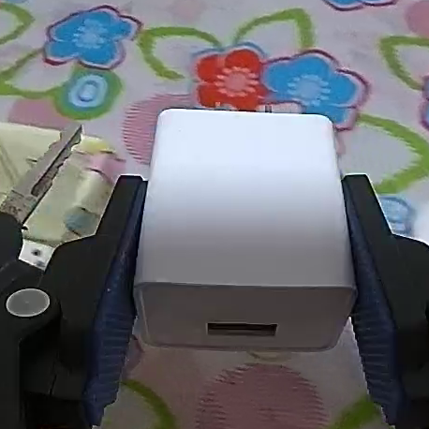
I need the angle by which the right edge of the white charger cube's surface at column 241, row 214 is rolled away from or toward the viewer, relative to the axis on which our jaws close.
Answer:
2 degrees toward.
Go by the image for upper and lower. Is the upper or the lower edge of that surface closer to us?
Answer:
Lower.
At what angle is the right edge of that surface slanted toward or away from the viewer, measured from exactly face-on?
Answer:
2 degrees toward.
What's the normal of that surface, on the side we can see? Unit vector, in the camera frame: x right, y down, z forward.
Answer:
x=-0.06, y=-0.54, z=-0.84
